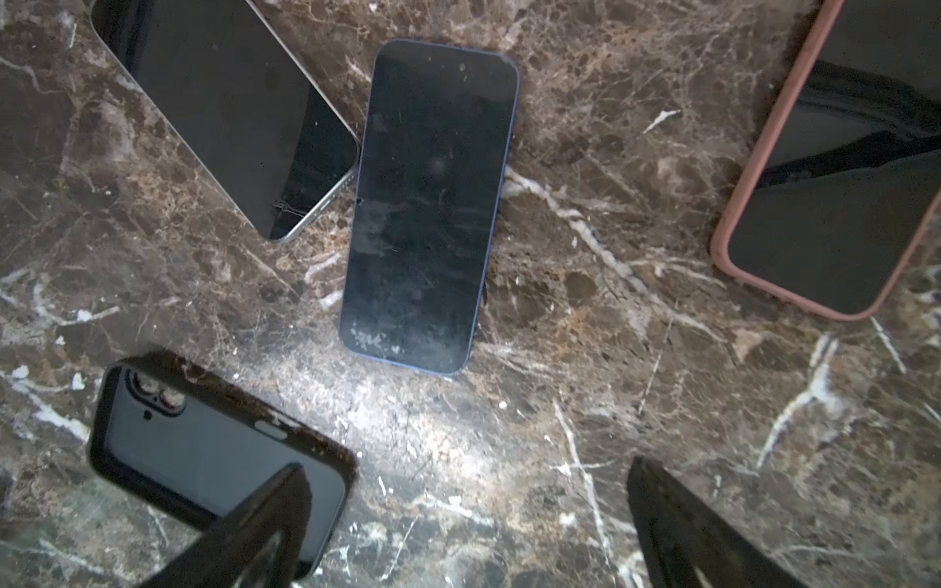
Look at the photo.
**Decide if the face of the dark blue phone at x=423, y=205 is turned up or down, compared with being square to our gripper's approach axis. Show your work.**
Normal (right, down, forward): [-0.11, 0.11, -0.99]
Fingers: [-0.01, -0.46, 0.89]
Result: up

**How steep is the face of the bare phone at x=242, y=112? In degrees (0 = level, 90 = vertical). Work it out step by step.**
Normal (right, down, forward): [-0.07, 0.11, -0.99]
Up: [-0.09, 0.09, -0.99]
Result: 1°

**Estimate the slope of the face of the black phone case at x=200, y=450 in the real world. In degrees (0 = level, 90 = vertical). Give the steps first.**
Normal (right, down, forward): [-0.10, 0.12, -0.99]
Up: [-0.09, 0.09, -0.99]
Result: 1°

